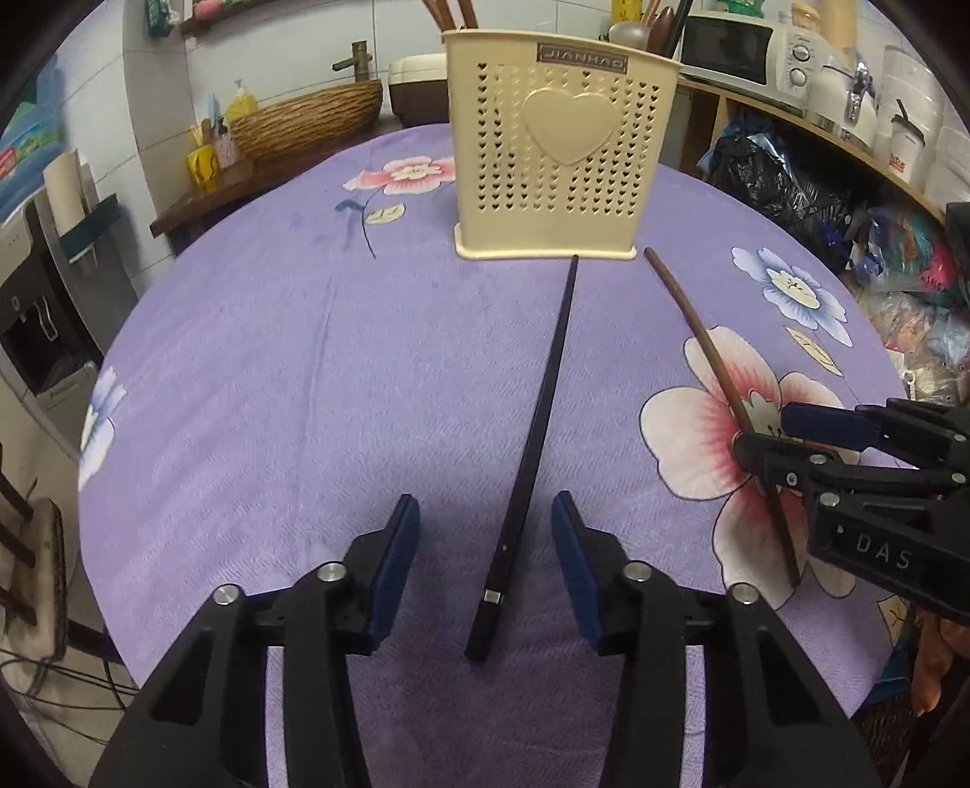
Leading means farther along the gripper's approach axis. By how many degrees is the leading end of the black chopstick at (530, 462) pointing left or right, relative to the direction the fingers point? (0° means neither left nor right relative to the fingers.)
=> 20 degrees right.
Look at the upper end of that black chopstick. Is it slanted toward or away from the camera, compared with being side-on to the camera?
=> Away from the camera.
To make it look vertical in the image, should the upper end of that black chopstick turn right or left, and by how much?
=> Turn it 14 degrees left.
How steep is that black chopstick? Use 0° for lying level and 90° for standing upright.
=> 1 degree.
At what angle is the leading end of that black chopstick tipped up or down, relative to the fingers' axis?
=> 36 degrees up.
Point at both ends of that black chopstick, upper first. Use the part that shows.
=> (575, 257) and (473, 662)
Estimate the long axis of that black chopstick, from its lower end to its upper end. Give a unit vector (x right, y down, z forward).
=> x=0.27, y=-0.73, z=0.62
